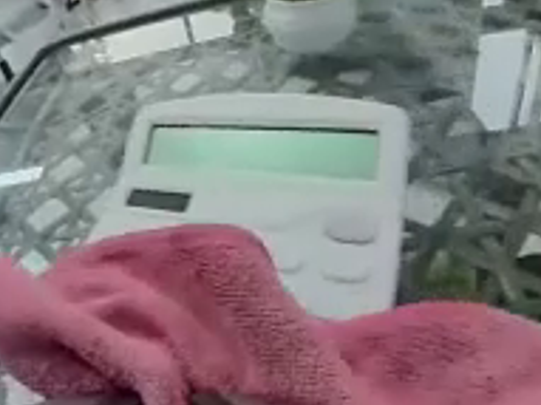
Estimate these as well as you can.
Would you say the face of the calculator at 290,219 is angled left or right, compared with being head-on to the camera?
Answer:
left
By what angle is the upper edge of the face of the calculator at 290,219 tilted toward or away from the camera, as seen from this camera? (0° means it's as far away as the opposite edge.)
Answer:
26 degrees away
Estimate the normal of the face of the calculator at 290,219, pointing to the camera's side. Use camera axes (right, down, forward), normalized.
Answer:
(-0.18, -0.47, -0.86)
